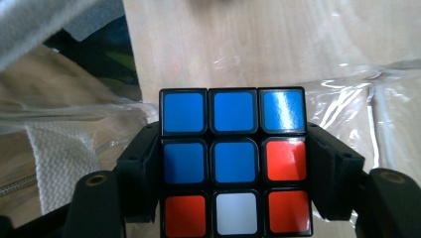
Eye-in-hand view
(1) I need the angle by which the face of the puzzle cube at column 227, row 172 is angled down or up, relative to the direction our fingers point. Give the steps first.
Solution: Normal (right, down, forward): [0.01, -0.13, -0.99]
Fingers: [-0.01, -0.29, 0.96]
Result: 25° up
